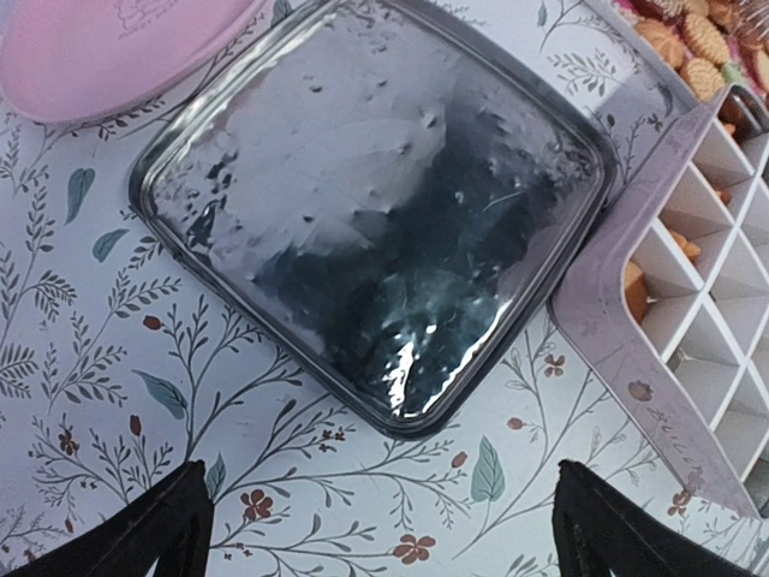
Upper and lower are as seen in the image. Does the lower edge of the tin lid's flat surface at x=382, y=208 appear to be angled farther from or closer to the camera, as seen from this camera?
closer

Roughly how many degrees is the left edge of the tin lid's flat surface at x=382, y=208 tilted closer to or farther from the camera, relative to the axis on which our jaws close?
4° closer

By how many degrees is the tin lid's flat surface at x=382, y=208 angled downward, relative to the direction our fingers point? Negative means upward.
-33

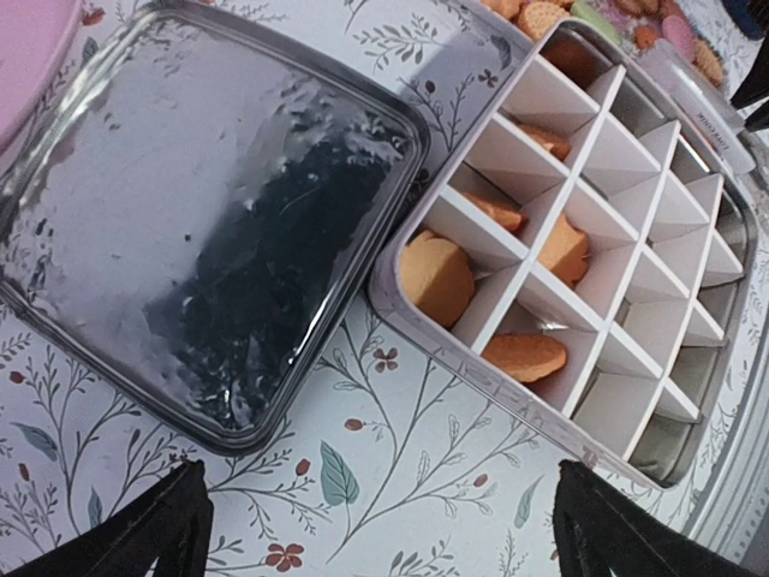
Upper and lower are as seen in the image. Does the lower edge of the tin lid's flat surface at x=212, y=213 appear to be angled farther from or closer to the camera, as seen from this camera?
closer

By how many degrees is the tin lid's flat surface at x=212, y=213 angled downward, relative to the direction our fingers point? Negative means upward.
-32

